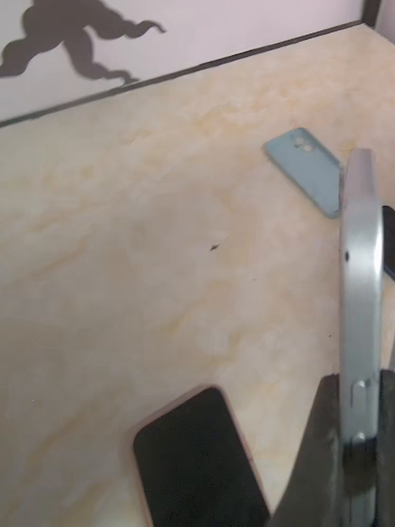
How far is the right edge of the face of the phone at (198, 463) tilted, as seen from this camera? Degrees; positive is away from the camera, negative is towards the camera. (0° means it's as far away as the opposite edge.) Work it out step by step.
Normal (right, down, forward): x=-0.12, y=-0.49, z=-0.86
Result: -7
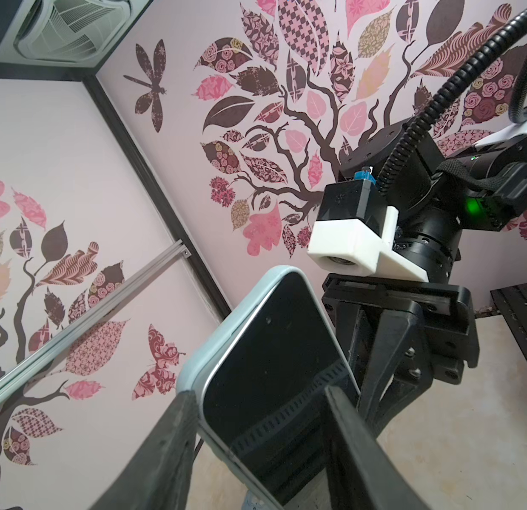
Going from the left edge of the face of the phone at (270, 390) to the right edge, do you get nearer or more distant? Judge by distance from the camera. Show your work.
Normal (right, down, forward): x=0.66, y=0.05, z=-0.75
Result: more distant
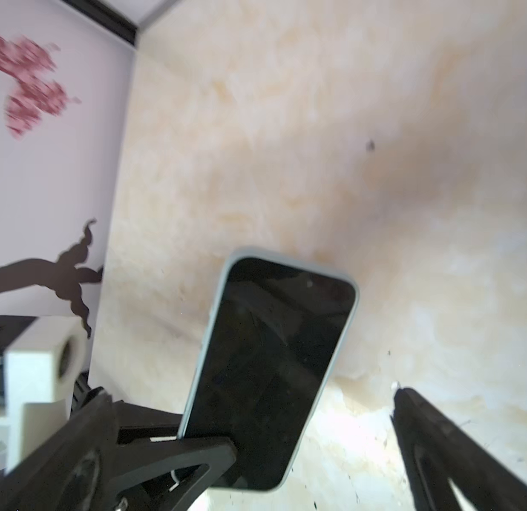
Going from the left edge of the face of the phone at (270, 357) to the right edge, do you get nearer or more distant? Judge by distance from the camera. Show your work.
Normal (right, down, forward): x=0.14, y=0.35, z=-0.92
Result: more distant
